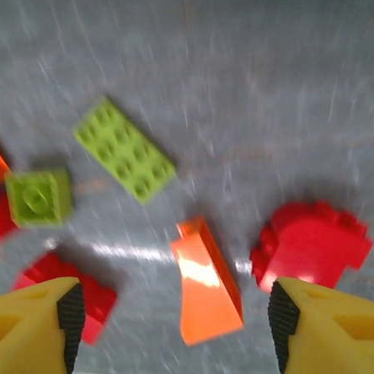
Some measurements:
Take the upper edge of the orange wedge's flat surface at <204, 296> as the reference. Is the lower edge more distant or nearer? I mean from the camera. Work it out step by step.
Normal (right, down, forward): [-0.12, 0.23, -0.97]
Result: More distant.

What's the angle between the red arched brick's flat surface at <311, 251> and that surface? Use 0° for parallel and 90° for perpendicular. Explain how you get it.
Normal (right, down, forward): [-0.12, 0.24, -0.96]
Other normal: [-0.12, 0.23, -0.97]
Result: 0°.

